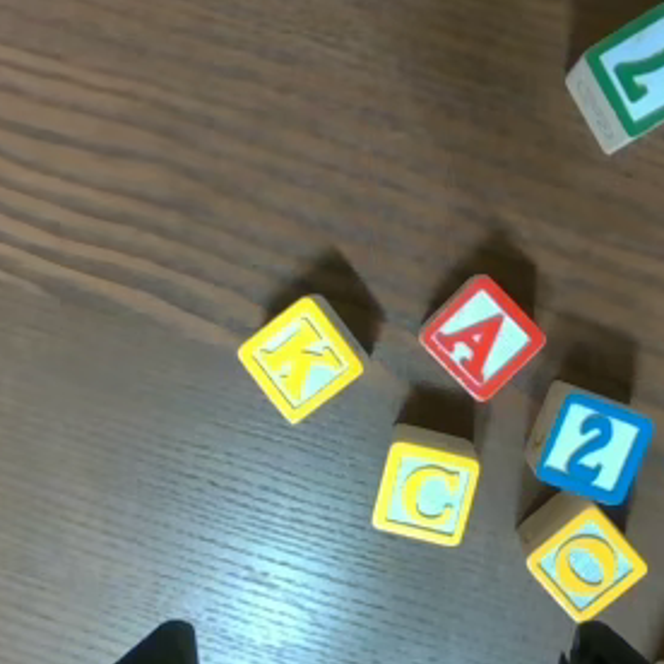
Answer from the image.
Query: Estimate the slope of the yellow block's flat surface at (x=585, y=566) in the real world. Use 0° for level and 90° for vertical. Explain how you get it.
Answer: Normal (right, down, forward): [-0.10, 0.07, -0.99]
Up: [-0.10, 0.07, -0.99]
Result: 0 degrees
